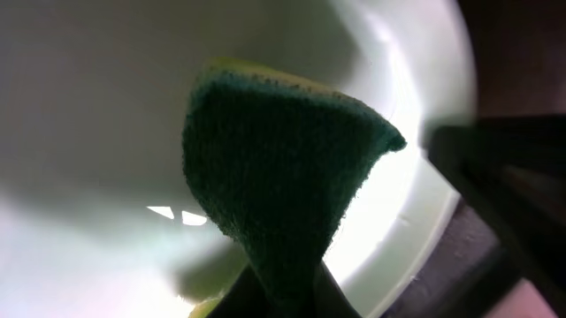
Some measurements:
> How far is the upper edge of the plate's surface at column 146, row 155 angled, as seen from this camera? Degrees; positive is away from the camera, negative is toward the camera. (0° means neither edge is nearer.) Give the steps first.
Normal (right, down, forward): (0.36, 0.43, -0.83)
Result: -25
